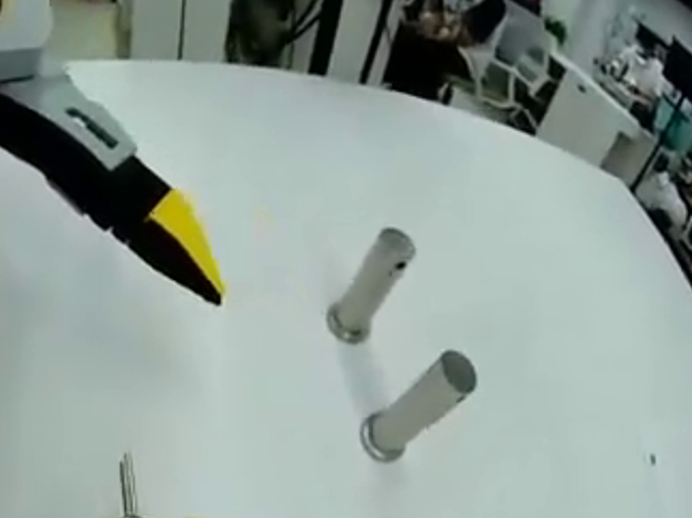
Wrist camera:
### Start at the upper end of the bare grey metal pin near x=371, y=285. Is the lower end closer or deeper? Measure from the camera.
Deeper

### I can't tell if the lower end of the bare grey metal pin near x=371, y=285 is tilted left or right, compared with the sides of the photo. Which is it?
Left

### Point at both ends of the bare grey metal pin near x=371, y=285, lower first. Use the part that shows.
x=338, y=338 and x=402, y=232

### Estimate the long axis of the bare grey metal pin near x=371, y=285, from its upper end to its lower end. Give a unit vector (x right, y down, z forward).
(-0.38, 0.69, 0.61)

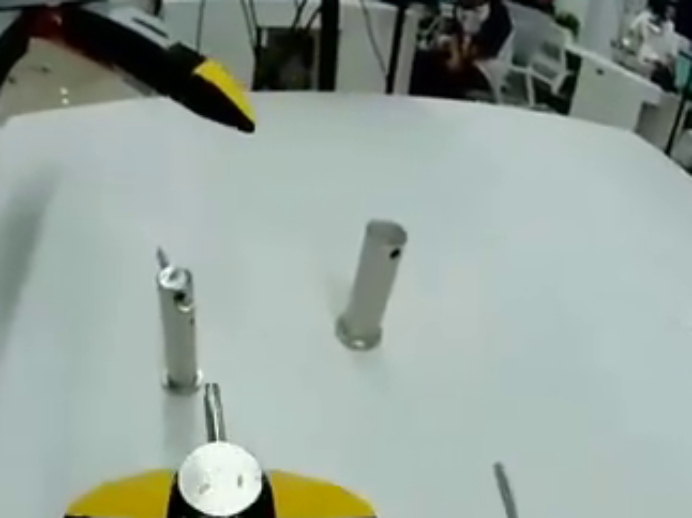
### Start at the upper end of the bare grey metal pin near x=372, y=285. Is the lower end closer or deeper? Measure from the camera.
Deeper

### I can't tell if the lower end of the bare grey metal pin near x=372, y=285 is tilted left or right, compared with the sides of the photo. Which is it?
Left

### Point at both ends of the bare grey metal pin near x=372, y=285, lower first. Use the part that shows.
x=353, y=349 and x=389, y=221

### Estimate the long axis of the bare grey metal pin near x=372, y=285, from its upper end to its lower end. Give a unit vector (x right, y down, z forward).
(-0.18, 0.80, 0.57)

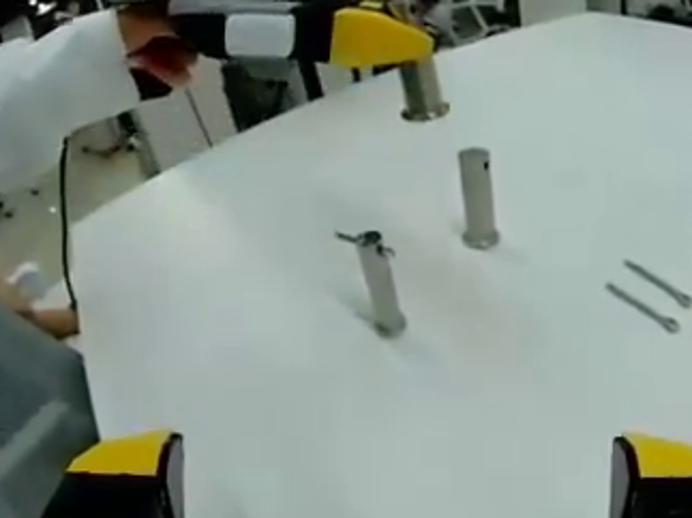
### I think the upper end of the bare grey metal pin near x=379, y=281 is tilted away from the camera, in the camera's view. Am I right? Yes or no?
No

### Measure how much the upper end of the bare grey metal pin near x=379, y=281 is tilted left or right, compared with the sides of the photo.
Left by 14°

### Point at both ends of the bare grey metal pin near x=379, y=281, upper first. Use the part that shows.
x=366, y=227 and x=392, y=336

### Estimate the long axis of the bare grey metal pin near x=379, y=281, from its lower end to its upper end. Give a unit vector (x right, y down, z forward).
(-0.22, -0.78, -0.59)

